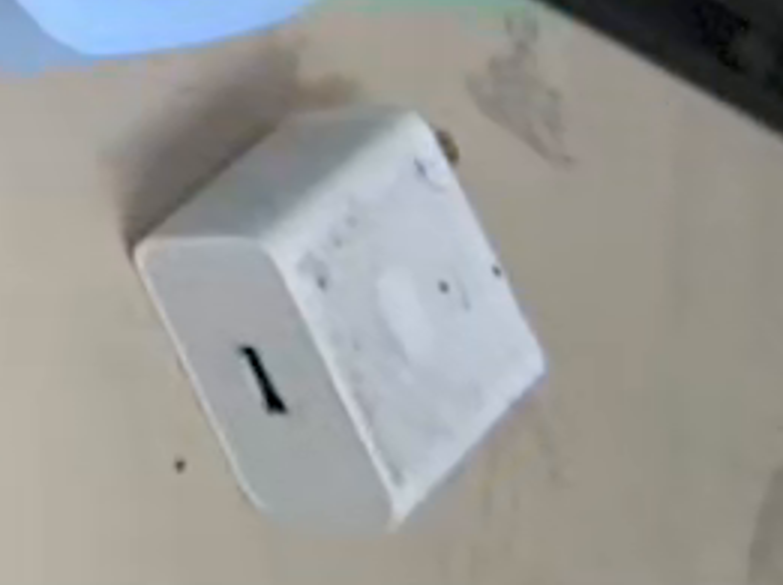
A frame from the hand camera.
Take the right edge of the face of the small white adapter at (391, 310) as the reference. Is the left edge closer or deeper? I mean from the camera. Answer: closer
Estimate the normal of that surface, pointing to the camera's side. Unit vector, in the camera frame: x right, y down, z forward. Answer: x=0.80, y=-0.08, z=-0.60
